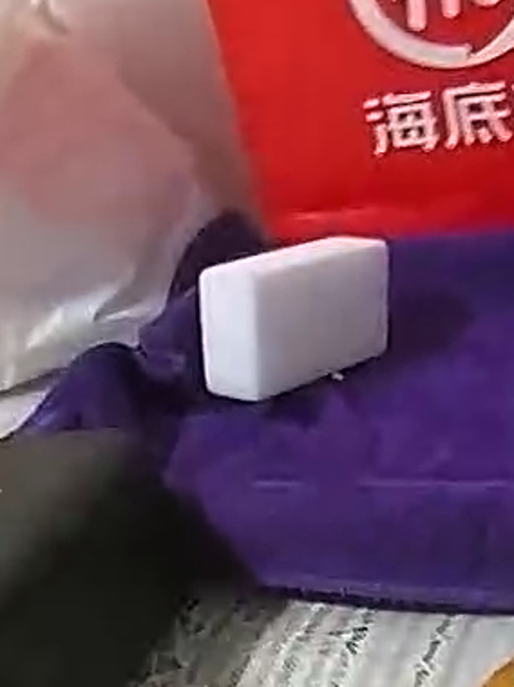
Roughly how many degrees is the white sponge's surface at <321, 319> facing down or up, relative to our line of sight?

down by 6 deg

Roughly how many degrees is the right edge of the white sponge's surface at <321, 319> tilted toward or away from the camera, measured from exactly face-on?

away by 47 deg

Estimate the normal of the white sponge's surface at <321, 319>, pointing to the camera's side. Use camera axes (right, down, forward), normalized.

[0.69, 0.08, -0.72]

